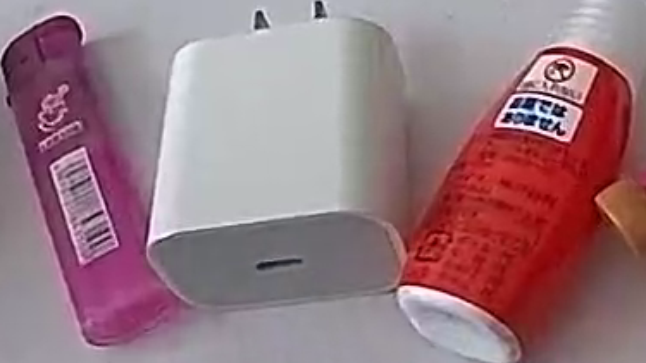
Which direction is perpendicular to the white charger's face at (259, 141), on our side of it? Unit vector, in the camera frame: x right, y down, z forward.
[-0.25, -0.54, -0.80]
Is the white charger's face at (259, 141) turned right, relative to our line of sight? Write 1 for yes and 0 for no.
0
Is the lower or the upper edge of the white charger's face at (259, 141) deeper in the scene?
Upper
